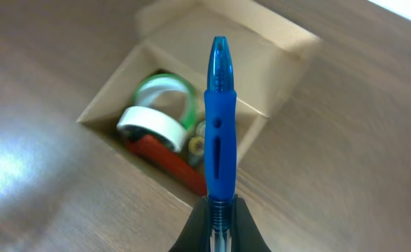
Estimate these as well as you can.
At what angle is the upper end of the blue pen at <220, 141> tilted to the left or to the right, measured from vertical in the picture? 0 degrees.
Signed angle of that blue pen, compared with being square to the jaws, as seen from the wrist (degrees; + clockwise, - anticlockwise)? -1
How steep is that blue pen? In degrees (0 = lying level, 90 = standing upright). 18 degrees.
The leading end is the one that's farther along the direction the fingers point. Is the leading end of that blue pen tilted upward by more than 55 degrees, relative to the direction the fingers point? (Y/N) Y
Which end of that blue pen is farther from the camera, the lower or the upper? The lower end.
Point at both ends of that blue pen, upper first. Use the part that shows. <219, 36> and <221, 251>
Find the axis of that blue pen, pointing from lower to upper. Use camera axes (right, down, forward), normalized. x=-0.01, y=-1.00, z=-0.08
